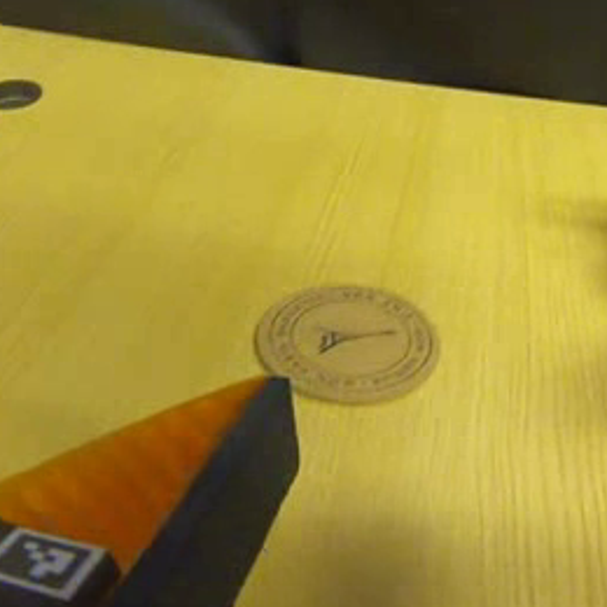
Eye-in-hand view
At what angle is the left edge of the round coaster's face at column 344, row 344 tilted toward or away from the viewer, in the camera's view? Toward the viewer by 4°
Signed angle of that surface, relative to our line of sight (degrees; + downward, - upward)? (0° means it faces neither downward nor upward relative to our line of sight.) -42
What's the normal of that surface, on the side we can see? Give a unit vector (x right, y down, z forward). x=0.02, y=-0.72, z=-0.70
